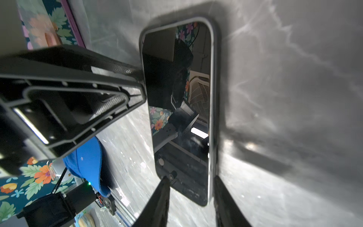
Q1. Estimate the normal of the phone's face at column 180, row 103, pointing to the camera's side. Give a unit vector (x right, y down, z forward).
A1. [-0.61, 0.26, -0.75]

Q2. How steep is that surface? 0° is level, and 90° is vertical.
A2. 4 degrees

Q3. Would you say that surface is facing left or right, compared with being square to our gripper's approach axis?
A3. left

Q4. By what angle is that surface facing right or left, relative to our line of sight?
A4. 39 degrees left

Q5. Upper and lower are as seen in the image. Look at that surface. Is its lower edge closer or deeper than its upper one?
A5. deeper

